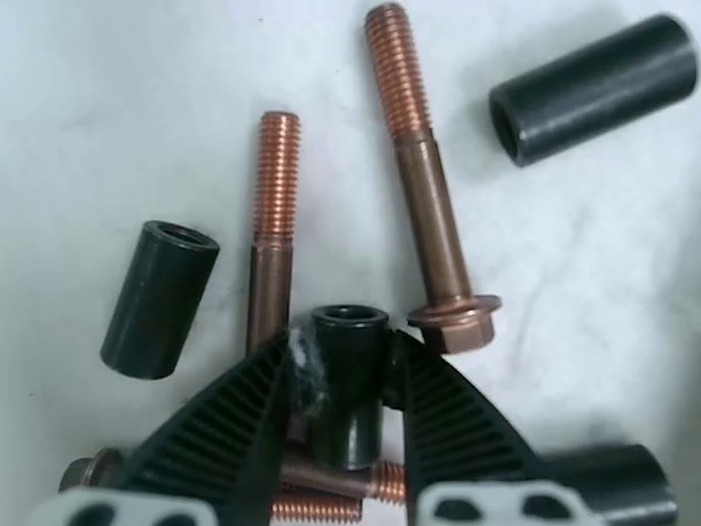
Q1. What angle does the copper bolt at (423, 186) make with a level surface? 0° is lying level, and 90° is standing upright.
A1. 6 deg

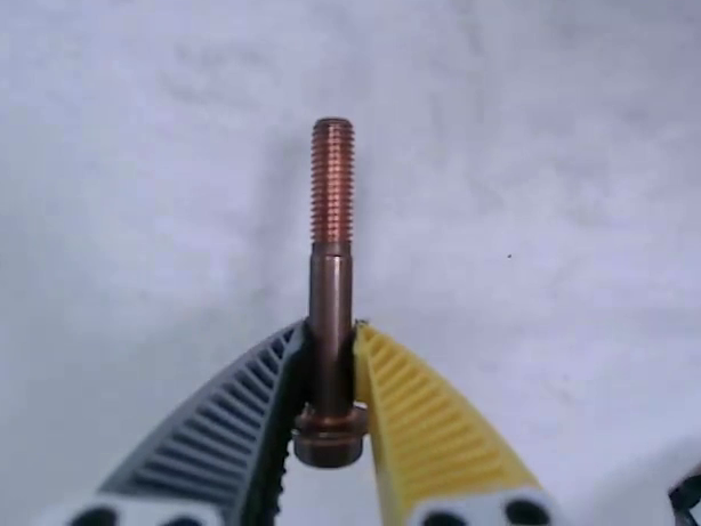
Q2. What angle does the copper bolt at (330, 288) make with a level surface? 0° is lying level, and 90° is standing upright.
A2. 20 deg

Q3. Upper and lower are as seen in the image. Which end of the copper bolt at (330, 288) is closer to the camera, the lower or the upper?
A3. the upper end

